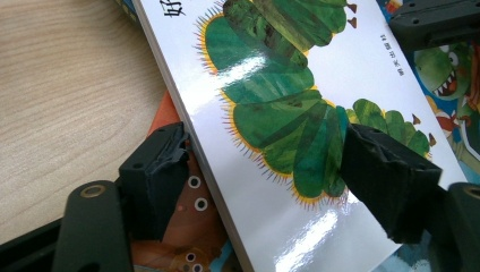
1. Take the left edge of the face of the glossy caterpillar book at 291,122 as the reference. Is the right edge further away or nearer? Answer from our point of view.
Further away.
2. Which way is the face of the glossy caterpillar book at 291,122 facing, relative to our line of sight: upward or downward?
Upward.
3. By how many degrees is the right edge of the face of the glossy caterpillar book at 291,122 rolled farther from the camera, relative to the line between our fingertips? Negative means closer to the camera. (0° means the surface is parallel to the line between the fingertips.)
19
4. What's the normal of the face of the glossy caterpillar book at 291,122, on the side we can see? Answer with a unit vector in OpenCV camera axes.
[0.33, -0.21, -0.92]
